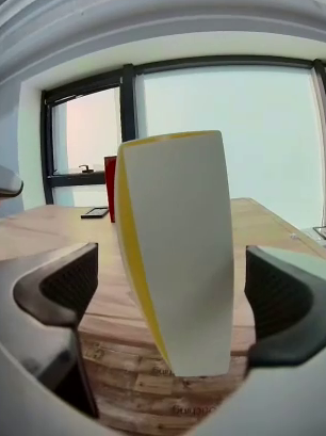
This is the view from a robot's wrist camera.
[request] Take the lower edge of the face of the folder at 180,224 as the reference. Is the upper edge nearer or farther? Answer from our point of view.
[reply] Nearer
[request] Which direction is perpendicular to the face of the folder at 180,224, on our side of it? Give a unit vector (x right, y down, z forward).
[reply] x=-0.11, y=0.33, z=-0.94
